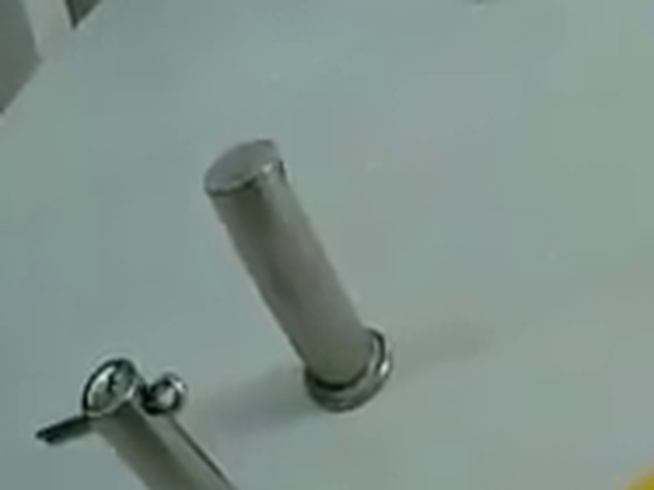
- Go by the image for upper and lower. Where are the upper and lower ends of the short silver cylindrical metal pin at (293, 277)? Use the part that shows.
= (230, 149) and (367, 399)
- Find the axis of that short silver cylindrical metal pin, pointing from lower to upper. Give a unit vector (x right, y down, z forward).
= [-0.40, -0.77, -0.49]
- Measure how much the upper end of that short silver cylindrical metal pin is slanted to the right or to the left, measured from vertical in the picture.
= 29° to the left
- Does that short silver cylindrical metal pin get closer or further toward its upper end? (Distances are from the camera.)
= Closer
